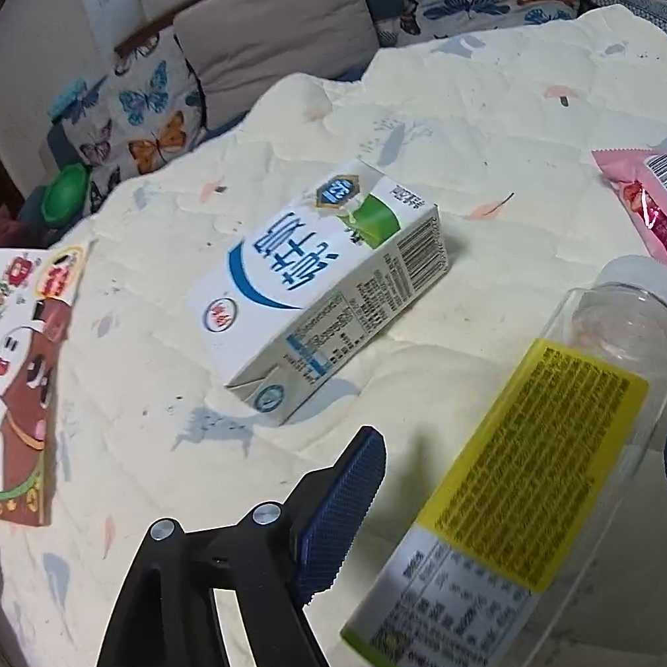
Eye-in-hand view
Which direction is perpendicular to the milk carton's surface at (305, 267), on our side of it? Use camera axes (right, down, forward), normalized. x=-0.39, y=-0.49, z=-0.78
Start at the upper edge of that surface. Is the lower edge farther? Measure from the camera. no
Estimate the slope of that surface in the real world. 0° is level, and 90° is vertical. 2 degrees
